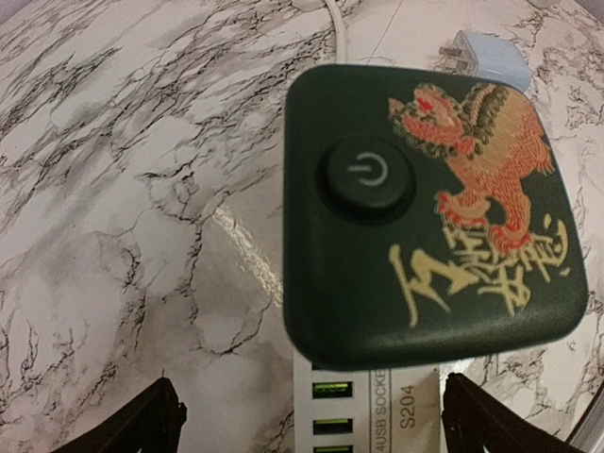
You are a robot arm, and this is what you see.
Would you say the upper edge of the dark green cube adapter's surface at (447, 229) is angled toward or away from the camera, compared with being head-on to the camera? away
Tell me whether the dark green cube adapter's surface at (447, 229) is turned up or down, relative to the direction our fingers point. up
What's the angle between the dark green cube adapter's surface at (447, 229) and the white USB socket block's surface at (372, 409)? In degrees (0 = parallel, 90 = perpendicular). 2 degrees
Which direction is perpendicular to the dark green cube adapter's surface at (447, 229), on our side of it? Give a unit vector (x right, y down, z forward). (-0.04, -0.34, -0.94)
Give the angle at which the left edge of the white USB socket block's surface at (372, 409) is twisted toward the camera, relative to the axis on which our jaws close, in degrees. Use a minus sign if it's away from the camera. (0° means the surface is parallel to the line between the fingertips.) 1
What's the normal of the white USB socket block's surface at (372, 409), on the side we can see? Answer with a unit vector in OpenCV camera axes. (-0.02, -0.35, -0.94)
